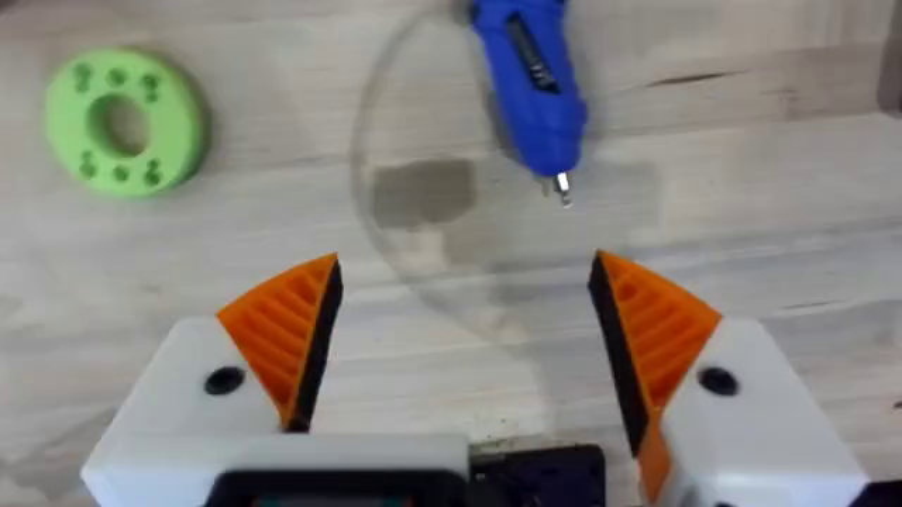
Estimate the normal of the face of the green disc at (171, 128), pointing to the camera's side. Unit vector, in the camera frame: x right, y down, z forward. (0.01, 0.31, -0.95)
